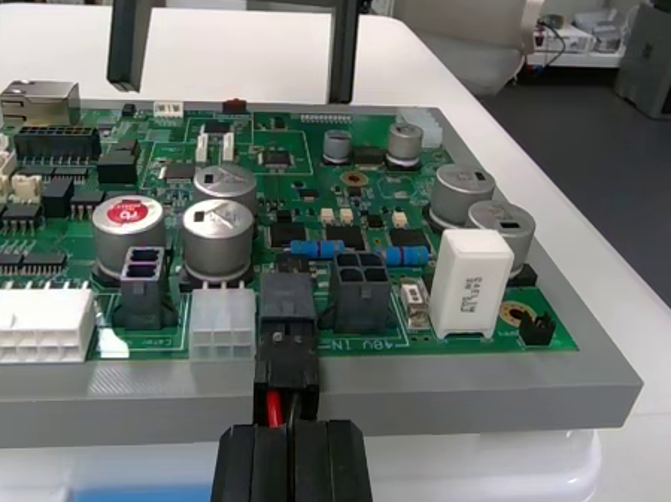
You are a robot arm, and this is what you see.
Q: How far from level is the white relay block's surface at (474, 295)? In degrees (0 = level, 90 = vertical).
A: 88°
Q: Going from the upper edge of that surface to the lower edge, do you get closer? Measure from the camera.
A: no
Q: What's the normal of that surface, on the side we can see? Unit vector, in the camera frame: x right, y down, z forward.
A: [0.07, 0.56, -0.82]
